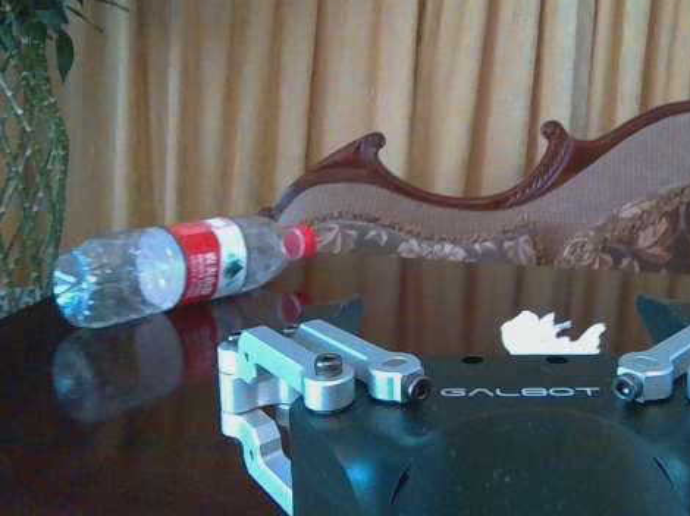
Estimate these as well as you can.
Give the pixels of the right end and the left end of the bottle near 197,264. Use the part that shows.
315,235 and 55,299

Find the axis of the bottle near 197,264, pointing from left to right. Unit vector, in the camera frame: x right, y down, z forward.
x=0.69, y=-0.21, z=0.69

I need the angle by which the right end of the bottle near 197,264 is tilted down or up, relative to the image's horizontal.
Up by 14 degrees

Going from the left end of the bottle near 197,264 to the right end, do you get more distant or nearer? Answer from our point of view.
More distant

